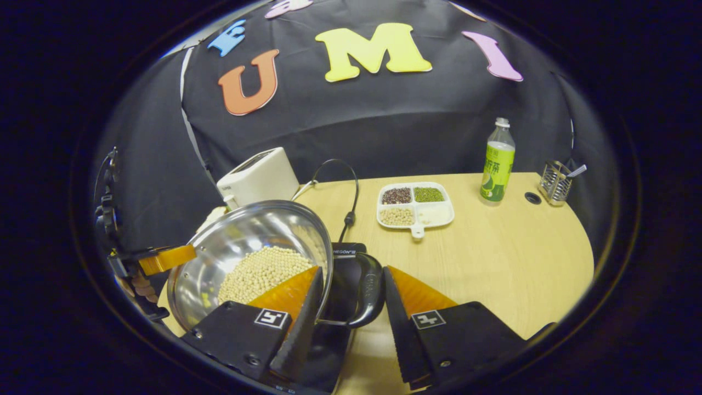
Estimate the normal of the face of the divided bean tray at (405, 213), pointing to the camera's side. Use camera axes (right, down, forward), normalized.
[-0.21, -0.78, -0.59]
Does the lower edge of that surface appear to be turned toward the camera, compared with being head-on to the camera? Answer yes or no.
yes
